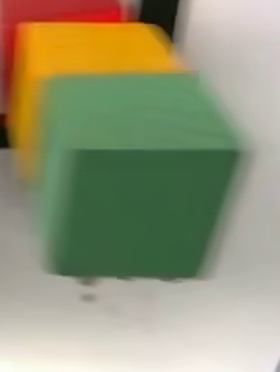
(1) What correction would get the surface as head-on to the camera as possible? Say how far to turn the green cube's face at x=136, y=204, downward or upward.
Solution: turn it up by 36 degrees
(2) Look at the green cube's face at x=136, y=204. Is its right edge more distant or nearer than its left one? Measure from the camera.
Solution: more distant
